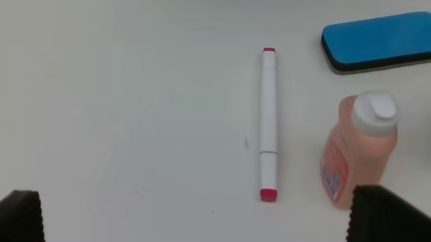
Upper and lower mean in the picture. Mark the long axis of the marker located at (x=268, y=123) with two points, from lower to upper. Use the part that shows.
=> (x=267, y=201) and (x=269, y=48)
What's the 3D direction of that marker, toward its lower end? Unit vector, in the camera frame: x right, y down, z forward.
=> (-0.08, 0.81, -0.58)
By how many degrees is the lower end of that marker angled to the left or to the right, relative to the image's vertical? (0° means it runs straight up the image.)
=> To the left by 1°
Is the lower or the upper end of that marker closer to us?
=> The lower end
